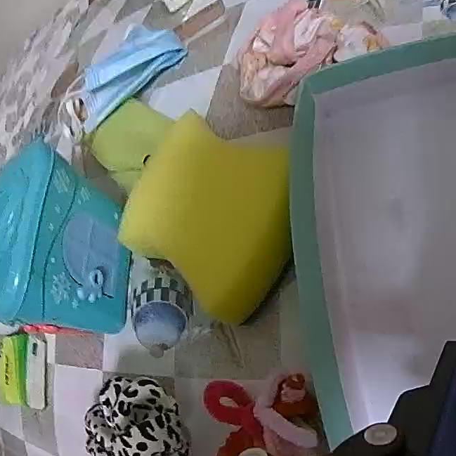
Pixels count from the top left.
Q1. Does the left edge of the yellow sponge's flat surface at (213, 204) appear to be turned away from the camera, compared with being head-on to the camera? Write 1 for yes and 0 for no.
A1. 1

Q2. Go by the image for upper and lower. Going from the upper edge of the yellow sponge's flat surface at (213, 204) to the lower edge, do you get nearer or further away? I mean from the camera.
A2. Nearer

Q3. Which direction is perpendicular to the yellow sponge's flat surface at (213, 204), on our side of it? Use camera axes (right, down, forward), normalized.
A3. (-0.55, -0.34, -0.76)

